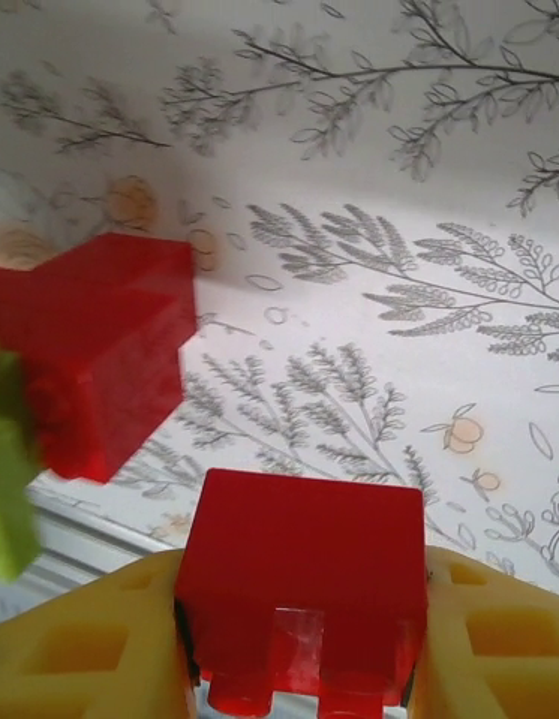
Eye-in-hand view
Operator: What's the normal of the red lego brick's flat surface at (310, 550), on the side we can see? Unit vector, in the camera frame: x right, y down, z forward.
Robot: [-0.03, -0.72, -0.70]
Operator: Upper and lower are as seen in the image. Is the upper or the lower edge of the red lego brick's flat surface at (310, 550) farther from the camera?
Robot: Upper.
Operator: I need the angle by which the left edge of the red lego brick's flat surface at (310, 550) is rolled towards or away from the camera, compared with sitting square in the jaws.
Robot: 0 degrees.
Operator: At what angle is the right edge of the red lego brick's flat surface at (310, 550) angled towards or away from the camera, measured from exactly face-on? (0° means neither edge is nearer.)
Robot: 0 degrees.
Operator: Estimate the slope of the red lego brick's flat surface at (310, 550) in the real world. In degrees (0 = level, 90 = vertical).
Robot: 76 degrees.
